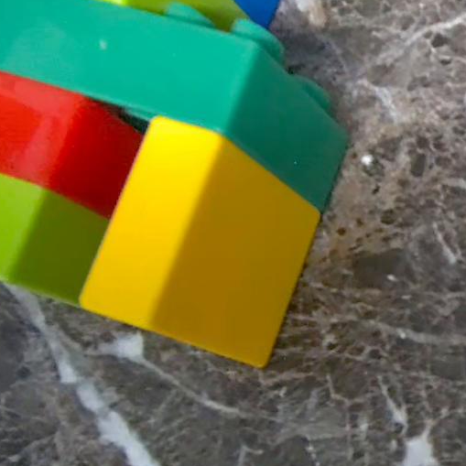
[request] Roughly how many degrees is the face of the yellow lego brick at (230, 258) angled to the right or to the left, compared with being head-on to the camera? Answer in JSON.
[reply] {"direction": "right", "degrees": 44}
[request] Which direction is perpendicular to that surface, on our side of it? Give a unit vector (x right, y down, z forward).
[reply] (0.69, 0.18, -0.70)
